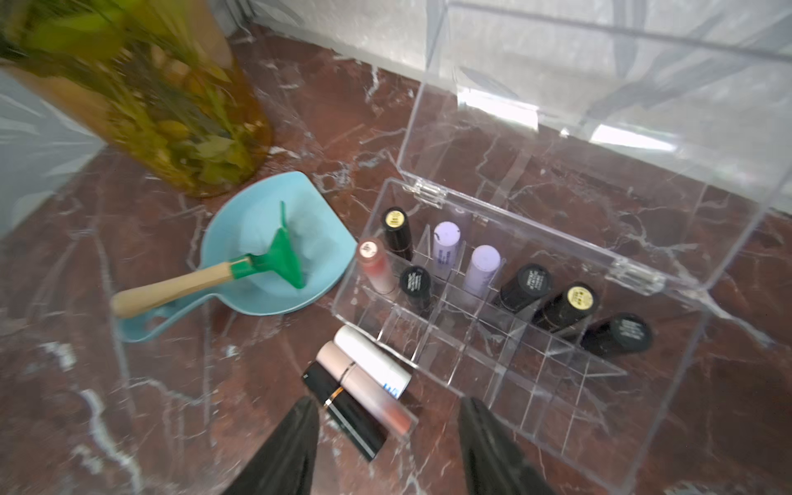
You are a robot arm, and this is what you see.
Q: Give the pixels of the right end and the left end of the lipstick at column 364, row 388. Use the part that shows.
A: column 410, row 433 and column 321, row 348
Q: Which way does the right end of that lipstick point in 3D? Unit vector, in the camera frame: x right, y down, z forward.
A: x=0.80, y=0.53, z=-0.29
